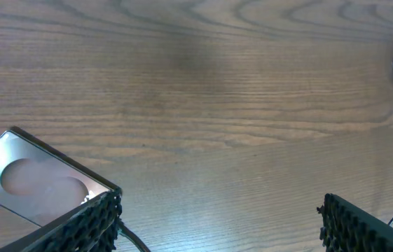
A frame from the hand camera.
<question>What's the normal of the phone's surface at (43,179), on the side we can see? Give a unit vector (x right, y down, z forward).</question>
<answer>x=0.14, y=-0.17, z=-0.98</answer>
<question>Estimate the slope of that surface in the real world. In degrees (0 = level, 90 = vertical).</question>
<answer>2°</answer>
